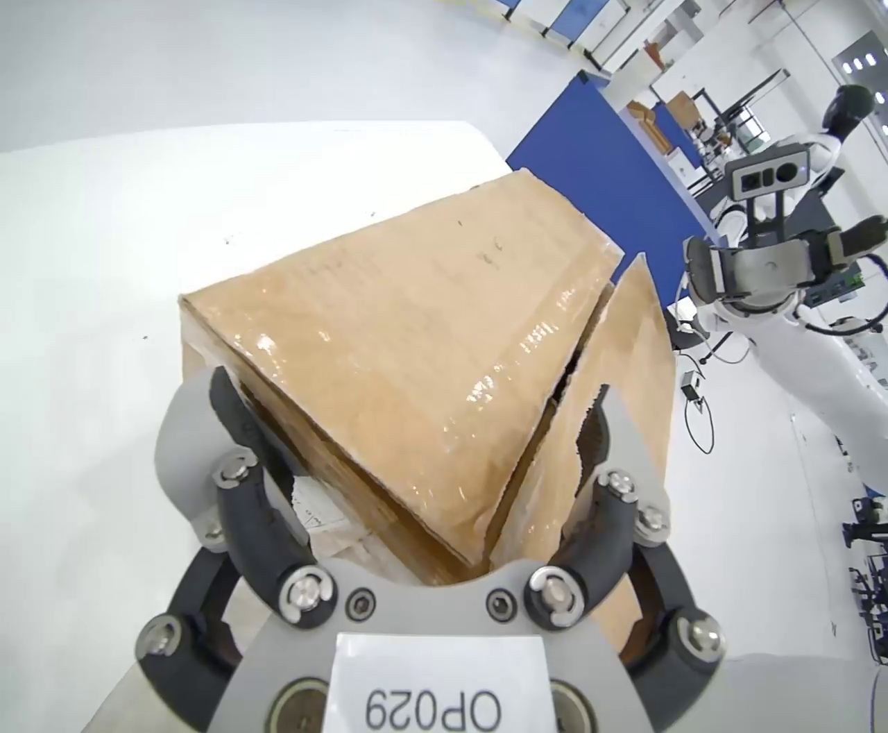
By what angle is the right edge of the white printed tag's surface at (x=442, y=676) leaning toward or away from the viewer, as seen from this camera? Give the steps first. Normal (right, down, forward): [0.04, -0.78, -0.62]
Result: 2° away
